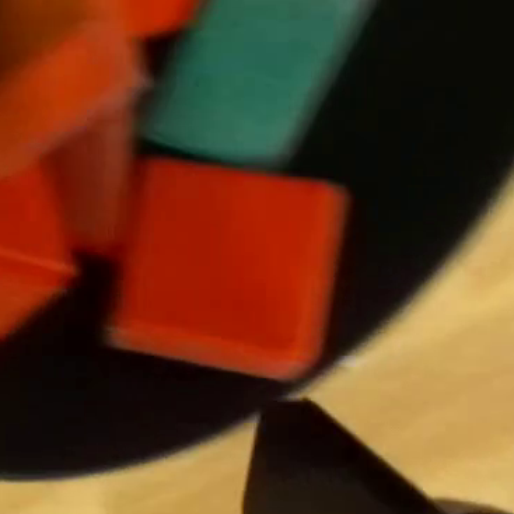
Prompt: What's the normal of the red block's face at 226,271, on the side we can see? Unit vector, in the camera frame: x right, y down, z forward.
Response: (0.23, -0.24, -0.94)

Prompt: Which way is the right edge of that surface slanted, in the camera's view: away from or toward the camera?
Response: away from the camera

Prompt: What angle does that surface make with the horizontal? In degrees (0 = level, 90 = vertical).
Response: 49°

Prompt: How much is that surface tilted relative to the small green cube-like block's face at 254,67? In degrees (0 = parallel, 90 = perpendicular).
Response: 44°

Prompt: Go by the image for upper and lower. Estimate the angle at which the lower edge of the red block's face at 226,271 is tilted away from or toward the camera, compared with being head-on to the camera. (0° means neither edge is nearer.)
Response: 13° toward the camera

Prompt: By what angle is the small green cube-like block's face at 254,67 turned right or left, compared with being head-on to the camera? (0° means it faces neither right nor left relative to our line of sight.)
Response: 8° right

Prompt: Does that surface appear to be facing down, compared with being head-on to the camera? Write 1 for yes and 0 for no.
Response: 1

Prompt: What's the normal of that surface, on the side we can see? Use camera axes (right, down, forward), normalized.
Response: (0.12, 0.50, -0.86)

